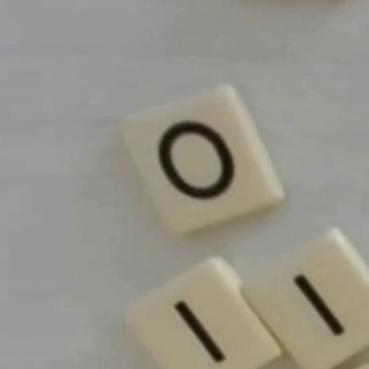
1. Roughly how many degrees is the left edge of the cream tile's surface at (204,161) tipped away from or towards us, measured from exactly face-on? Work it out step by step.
Normal (right, down, forward): x=-0.41, y=0.05, z=-0.91
Result: 23° away from us
